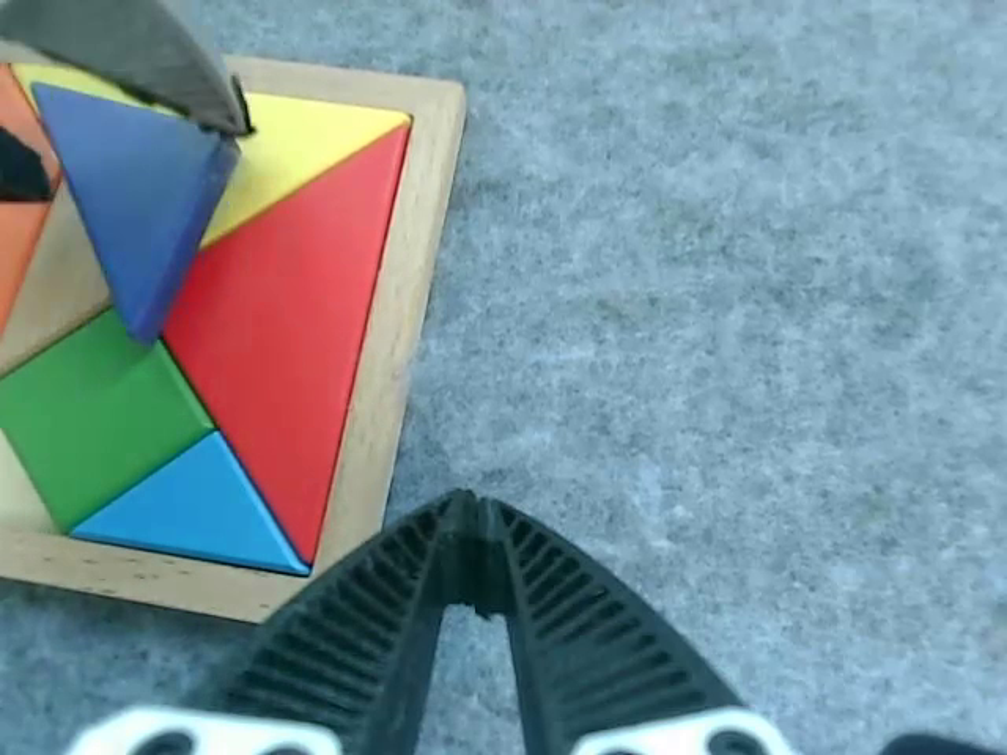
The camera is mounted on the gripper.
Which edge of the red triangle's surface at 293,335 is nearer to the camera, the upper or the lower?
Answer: lower
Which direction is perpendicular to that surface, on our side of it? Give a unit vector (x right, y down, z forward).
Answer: x=-0.03, y=-0.24, z=-0.97
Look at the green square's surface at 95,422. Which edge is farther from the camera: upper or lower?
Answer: upper
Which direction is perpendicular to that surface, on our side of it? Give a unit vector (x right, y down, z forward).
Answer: x=-0.05, y=-0.24, z=-0.97
